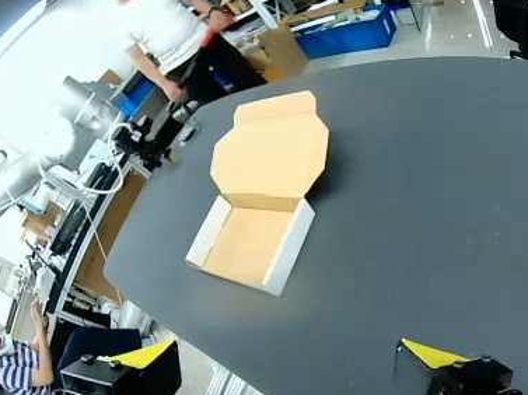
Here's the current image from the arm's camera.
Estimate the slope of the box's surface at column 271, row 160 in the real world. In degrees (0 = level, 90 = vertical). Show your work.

Normal (right, down, forward): x=-0.65, y=-0.19, z=-0.73
Up: x=-0.56, y=-0.56, z=-0.61
Result: 23°

